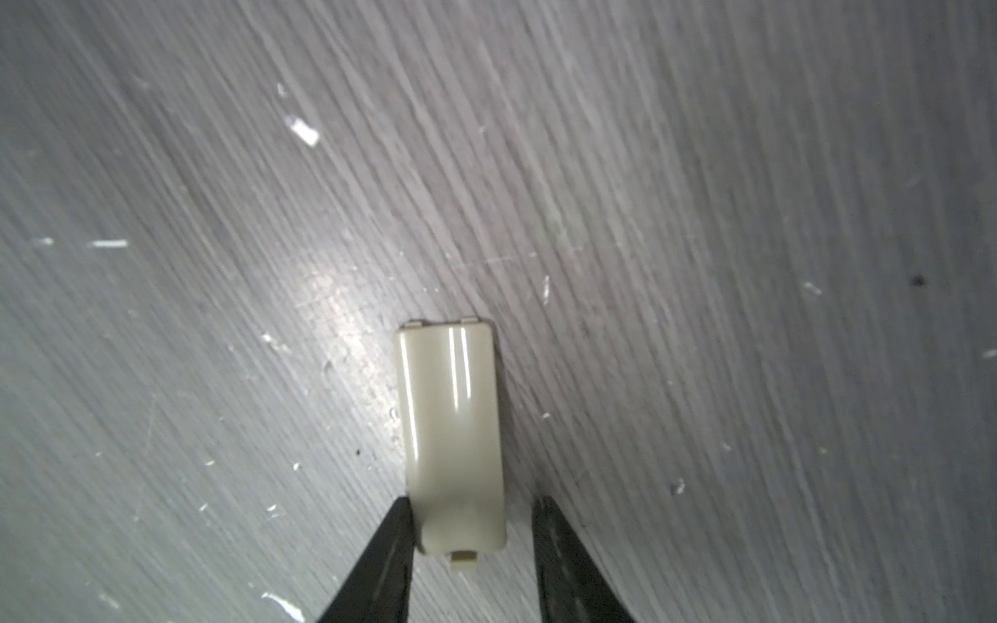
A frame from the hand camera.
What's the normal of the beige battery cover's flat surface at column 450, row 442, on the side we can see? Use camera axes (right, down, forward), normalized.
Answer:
(0.00, 0.13, -0.99)
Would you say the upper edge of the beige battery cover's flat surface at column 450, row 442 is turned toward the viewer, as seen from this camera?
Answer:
yes
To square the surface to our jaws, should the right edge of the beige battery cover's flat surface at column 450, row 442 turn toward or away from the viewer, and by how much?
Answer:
turn it 5° away from the viewer
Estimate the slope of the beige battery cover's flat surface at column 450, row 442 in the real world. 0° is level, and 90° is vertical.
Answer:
8°
